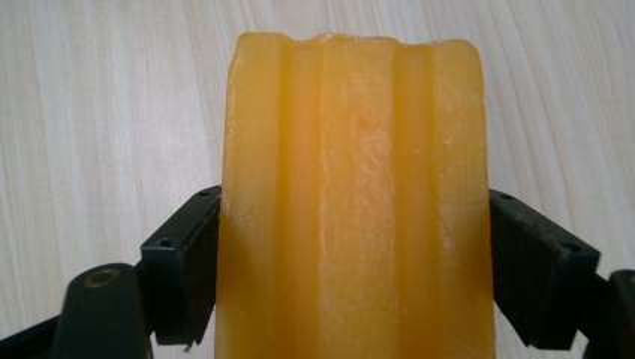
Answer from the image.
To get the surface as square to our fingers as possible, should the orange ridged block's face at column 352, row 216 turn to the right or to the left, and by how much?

Turn it to the right by 2 deg.

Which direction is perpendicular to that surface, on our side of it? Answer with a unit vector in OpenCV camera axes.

(-0.02, -0.14, -0.99)

